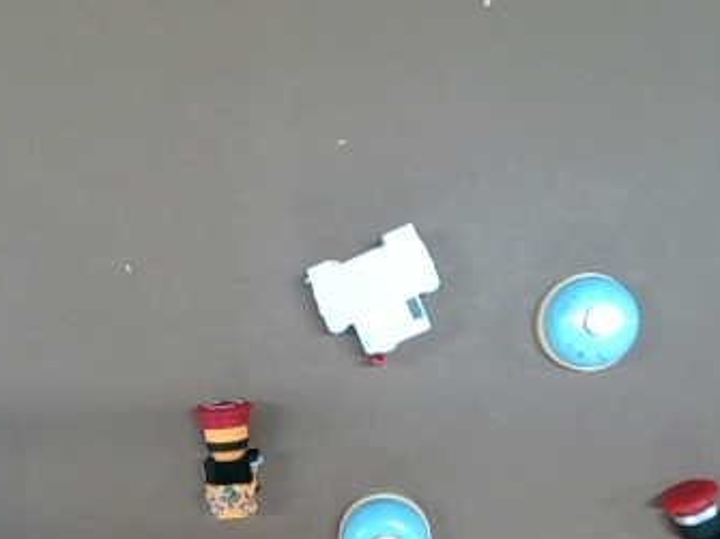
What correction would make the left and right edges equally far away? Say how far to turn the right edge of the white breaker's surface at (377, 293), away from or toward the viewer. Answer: Turn it 1 deg toward the viewer.
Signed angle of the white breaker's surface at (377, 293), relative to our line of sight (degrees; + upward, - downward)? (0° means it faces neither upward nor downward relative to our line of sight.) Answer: 3
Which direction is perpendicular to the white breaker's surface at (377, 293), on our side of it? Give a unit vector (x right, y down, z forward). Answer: [-0.01, -0.07, -1.00]
